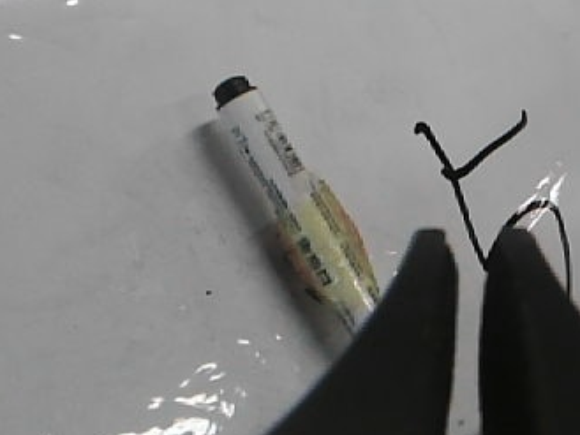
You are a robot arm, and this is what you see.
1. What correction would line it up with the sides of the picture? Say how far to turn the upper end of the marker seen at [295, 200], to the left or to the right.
turn it right by 30°
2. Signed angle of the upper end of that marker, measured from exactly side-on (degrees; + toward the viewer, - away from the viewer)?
2
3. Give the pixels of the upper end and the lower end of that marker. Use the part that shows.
[225, 80] and [365, 322]
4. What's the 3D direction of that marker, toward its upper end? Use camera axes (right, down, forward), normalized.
x=-0.51, y=-0.86, z=-0.05
